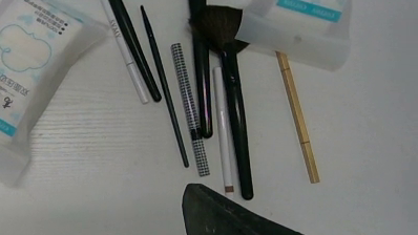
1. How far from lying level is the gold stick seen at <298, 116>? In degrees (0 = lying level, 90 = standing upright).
0 deg
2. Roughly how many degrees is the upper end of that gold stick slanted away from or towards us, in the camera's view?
1 deg away from us
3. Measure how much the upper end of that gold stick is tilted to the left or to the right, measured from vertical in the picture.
15 deg to the left
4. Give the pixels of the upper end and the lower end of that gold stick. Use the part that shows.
<281, 51> and <315, 183>
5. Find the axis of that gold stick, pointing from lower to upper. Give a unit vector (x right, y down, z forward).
(-0.24, -0.97, 0.06)
